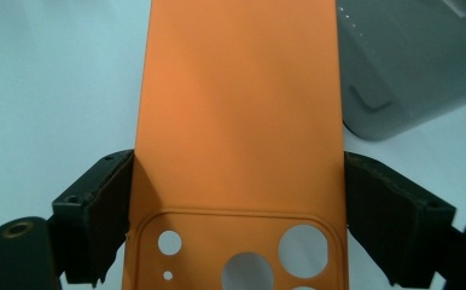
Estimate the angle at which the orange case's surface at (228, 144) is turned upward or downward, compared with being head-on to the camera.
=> 12° up
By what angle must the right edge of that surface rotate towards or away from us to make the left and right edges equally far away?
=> Turn it 3° towards us
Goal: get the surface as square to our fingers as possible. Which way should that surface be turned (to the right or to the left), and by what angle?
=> Turn it 2° right
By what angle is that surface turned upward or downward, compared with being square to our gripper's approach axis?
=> 30° up
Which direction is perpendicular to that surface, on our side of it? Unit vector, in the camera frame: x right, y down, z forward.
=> x=0.07, y=-0.20, z=-0.98
